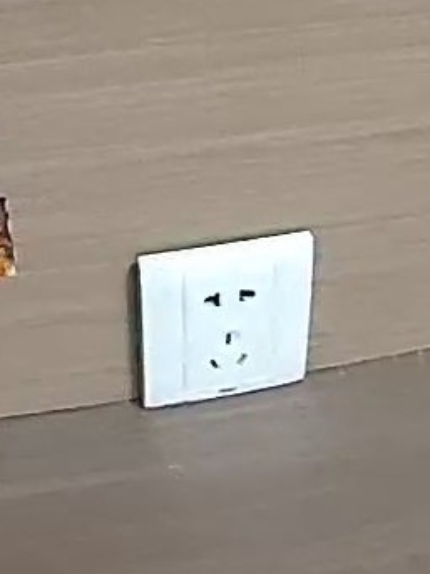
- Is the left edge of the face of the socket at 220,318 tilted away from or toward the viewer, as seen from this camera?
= toward the viewer
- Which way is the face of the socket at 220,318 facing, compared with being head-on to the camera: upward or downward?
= downward
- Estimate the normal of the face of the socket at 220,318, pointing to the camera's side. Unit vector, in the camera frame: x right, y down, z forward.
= [0.27, 0.49, -0.83]
